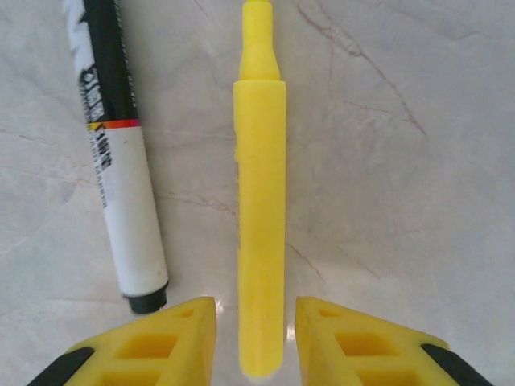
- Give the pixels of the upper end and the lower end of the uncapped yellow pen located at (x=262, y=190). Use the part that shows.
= (x=259, y=0) and (x=265, y=377)
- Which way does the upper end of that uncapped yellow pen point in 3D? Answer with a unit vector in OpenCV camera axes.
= x=-0.02, y=-0.98, z=-0.22
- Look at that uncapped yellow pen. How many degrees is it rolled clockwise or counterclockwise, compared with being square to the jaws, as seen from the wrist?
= 1° CCW
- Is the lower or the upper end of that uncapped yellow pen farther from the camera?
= Lower
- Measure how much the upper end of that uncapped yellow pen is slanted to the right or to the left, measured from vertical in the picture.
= 1° left
